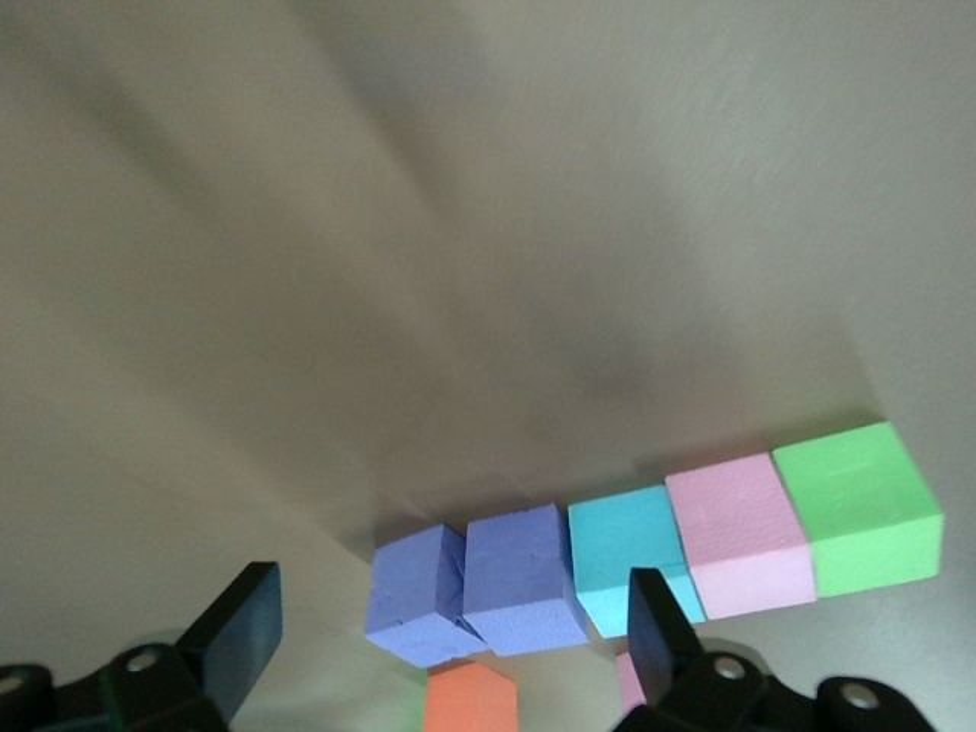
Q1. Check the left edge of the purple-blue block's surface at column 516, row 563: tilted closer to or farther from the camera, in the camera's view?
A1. farther

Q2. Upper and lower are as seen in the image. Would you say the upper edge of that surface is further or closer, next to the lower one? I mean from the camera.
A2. further

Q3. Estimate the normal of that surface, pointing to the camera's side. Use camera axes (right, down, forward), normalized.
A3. x=-0.40, y=-0.68, z=-0.61

